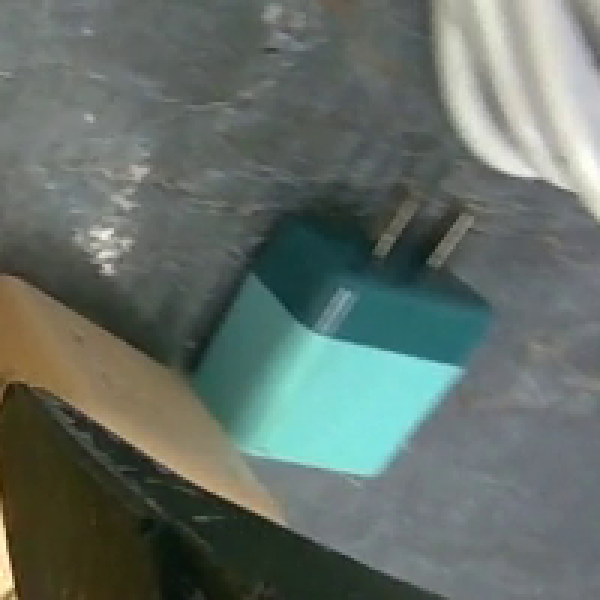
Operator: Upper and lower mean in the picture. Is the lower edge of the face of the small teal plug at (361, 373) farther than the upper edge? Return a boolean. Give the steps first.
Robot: Normal (right, down, forward): (0.45, 0.53, -0.72)
Result: True
